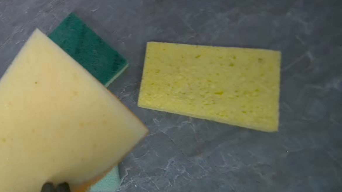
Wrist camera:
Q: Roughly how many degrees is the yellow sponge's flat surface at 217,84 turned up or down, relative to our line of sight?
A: 16° up.
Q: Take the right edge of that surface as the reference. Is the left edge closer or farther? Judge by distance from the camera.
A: Closer.
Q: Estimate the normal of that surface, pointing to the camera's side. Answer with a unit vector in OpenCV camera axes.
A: (0.12, -0.22, -0.97)
